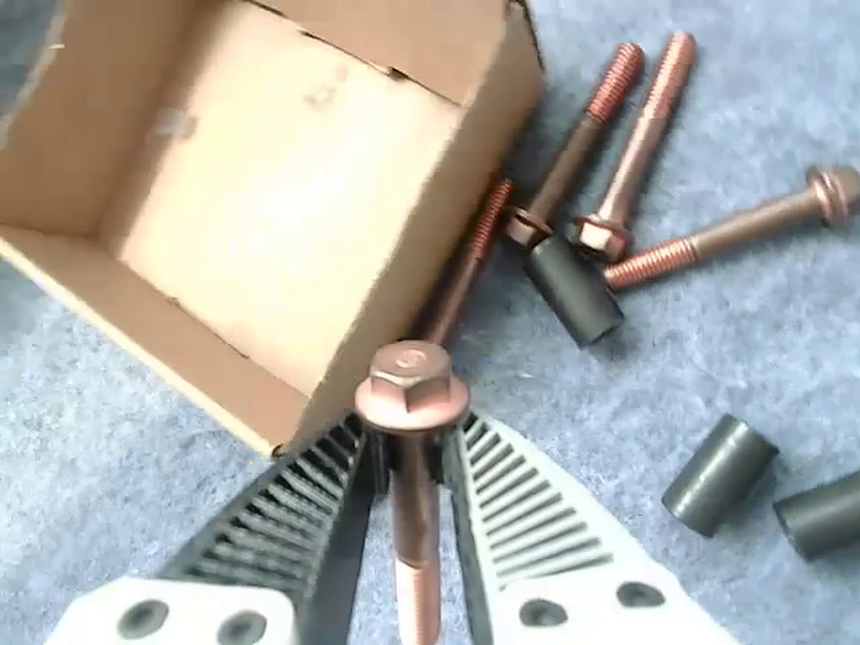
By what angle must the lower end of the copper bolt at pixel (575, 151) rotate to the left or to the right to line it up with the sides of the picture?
turn it 32 degrees right
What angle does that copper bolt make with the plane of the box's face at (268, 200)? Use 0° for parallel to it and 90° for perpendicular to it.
6 degrees
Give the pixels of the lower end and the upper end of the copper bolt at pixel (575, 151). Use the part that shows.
(518, 242) and (640, 47)
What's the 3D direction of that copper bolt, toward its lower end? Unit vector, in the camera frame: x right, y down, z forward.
x=-0.53, y=0.85, z=0.02
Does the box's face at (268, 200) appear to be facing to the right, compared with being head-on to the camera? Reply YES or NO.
NO
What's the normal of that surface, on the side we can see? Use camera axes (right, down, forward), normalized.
x=-0.30, y=-0.04, z=-0.95
